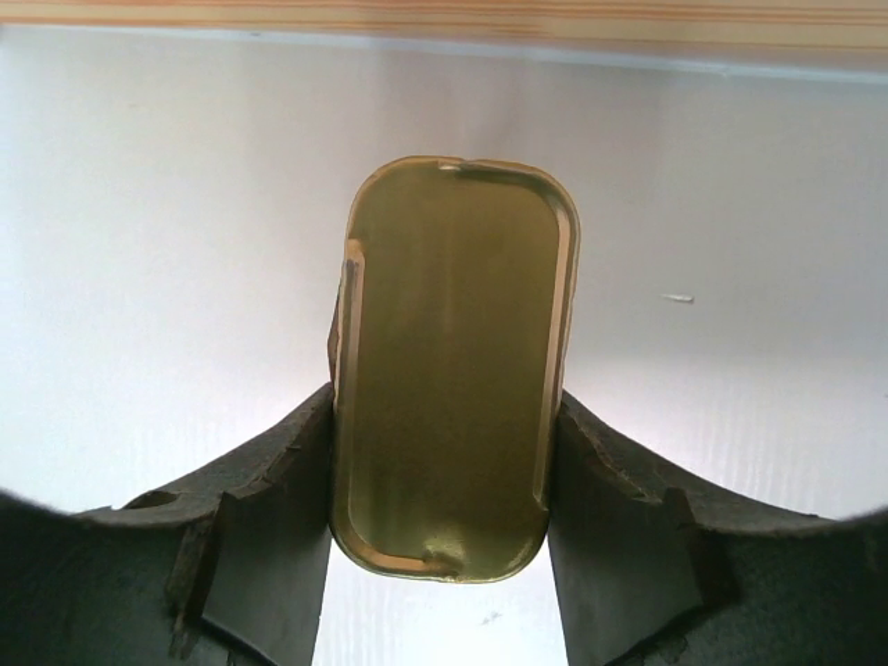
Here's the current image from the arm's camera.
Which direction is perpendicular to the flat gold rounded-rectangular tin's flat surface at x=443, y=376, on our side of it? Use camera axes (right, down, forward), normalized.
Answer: (-0.04, 0.02, -1.00)
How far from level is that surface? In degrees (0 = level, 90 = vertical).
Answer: 9°
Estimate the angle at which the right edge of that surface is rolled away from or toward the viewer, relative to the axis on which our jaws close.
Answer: toward the viewer by 2°
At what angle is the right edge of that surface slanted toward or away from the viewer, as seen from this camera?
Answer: toward the viewer by 2°
